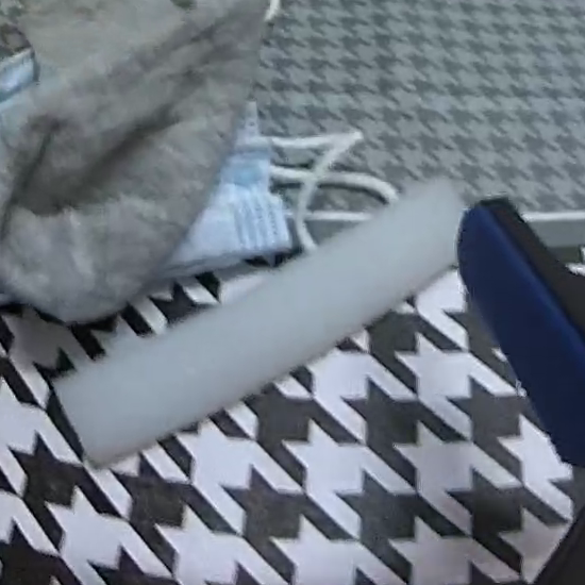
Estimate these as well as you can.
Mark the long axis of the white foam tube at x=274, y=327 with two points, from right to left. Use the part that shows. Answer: x=466, y=203 and x=69, y=429
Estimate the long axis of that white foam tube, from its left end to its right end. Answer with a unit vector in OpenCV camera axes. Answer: (0.83, -0.49, 0.27)
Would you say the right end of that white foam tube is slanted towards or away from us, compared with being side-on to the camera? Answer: away from us
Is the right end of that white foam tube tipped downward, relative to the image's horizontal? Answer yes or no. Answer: no
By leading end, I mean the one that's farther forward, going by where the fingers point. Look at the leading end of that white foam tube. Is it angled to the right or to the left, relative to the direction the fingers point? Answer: to the right
